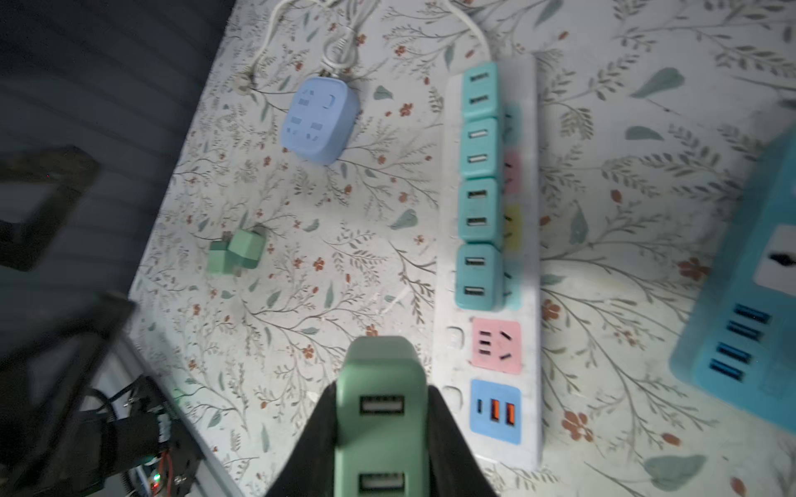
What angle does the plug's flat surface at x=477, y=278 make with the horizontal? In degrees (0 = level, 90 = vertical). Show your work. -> Normal (right, down, forward): [-0.45, -0.17, -0.88]
Up: [-0.44, -0.18, -0.88]
Result: 1 degree
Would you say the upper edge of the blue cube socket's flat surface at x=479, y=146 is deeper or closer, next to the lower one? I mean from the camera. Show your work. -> Normal (right, down, forward): [-0.45, -0.20, -0.87]
Result: deeper
